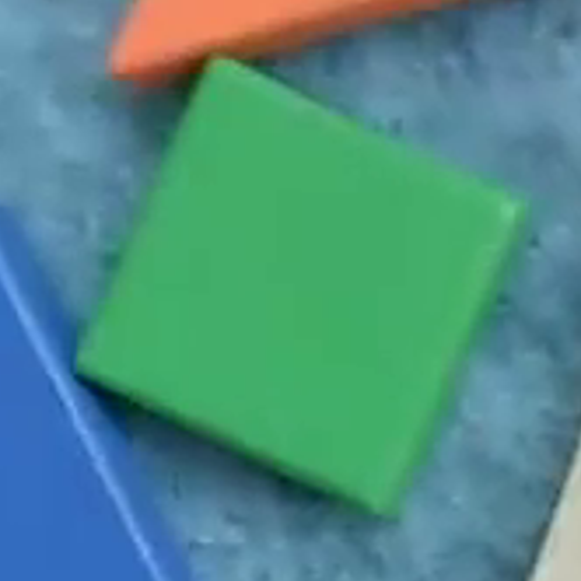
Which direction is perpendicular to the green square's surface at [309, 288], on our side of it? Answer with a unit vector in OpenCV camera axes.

(-0.27, -0.11, -0.96)

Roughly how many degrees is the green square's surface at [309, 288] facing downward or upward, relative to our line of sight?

up by 7 degrees

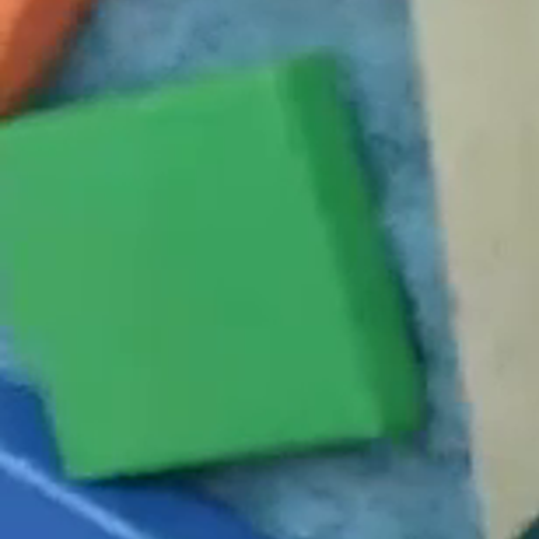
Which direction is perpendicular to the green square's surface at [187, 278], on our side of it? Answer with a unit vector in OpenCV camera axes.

(-0.60, 0.30, -0.74)

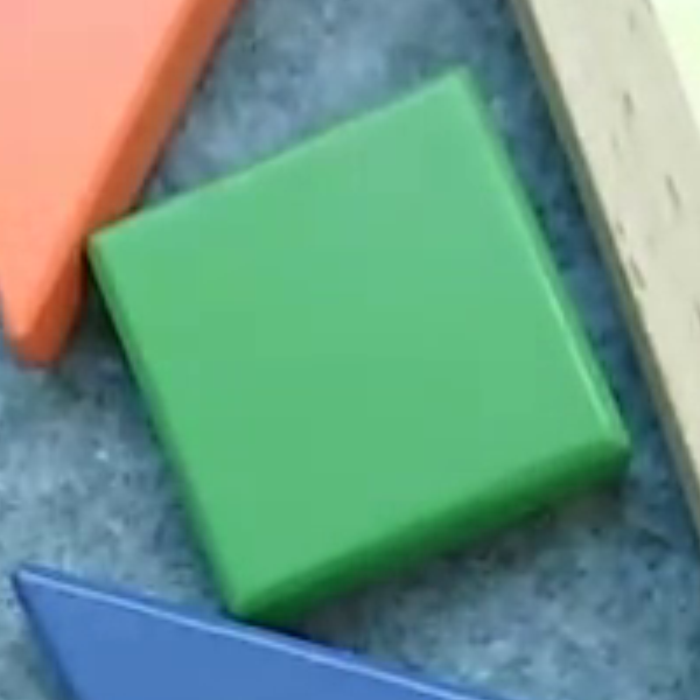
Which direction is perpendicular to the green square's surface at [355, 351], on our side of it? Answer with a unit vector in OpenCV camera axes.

(-0.11, -0.37, -0.92)

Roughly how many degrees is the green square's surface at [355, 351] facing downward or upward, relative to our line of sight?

up by 22 degrees

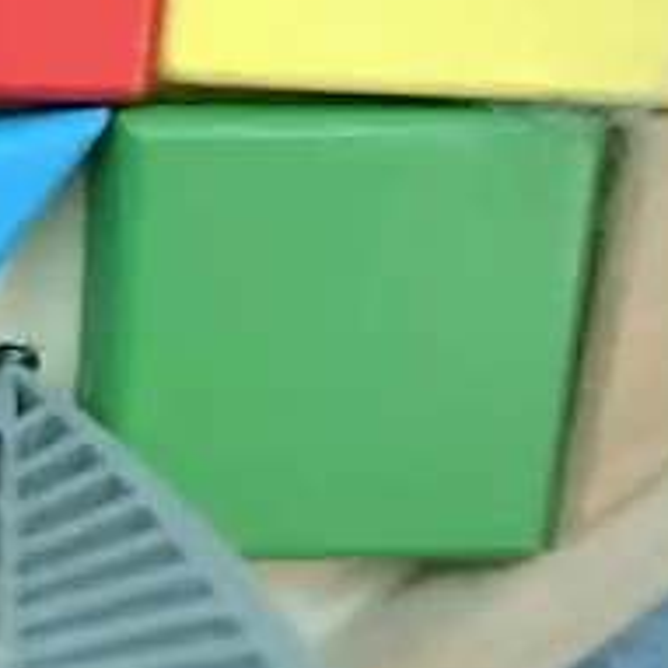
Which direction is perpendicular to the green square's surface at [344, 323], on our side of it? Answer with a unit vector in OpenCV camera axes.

(0.35, 0.36, -0.87)

